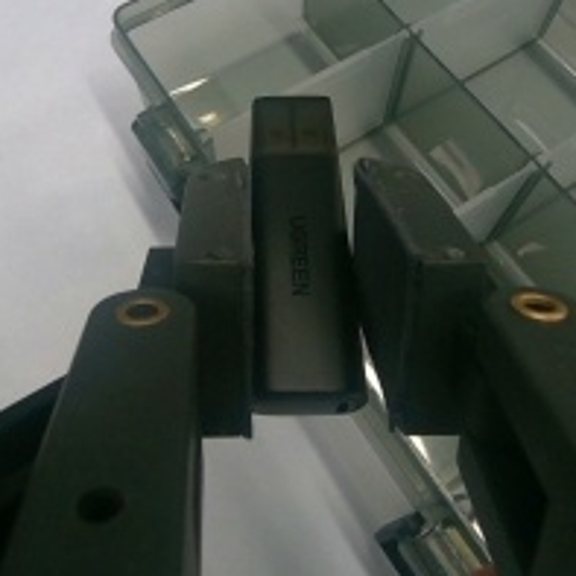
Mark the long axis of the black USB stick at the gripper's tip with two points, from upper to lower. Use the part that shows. (295,96) and (306,413)
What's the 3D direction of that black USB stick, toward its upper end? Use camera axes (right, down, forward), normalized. (-0.02, -0.88, 0.48)
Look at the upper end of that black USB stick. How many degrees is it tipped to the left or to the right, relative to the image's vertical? To the left by 2 degrees.
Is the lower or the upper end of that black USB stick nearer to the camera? The lower end.
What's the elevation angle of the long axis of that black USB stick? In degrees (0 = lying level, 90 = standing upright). 9 degrees.
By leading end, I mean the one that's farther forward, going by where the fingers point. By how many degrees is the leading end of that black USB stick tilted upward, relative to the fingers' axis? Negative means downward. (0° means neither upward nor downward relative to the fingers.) 38
